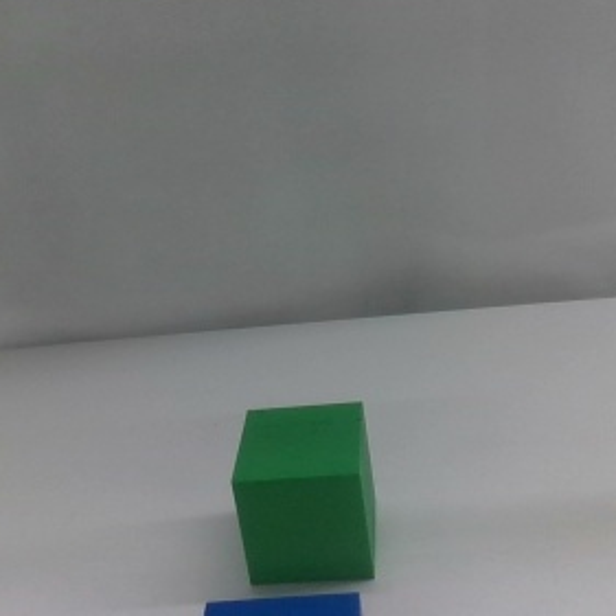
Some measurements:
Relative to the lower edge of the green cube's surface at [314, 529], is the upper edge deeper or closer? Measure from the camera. Closer.
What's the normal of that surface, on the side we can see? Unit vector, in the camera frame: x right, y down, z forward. x=-0.01, y=0.52, z=-0.85
